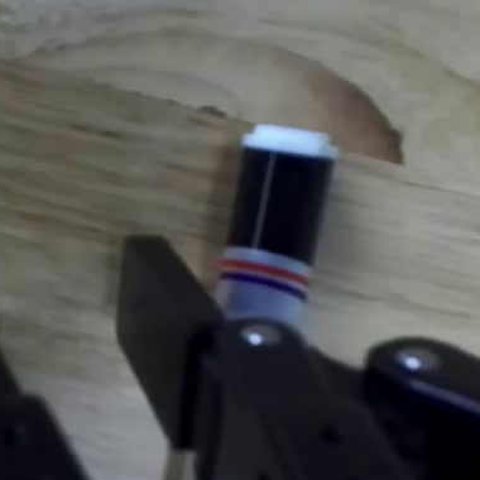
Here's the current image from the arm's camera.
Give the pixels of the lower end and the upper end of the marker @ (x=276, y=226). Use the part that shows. (x=257, y=324) and (x=295, y=128)
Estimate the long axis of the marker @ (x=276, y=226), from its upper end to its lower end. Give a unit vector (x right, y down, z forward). [-0.19, 0.98, 0.07]
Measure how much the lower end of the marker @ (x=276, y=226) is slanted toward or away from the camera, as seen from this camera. 3° away from the camera
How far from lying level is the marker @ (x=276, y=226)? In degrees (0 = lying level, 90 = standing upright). 1°
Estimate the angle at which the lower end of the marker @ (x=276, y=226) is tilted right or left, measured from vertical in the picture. 11° left
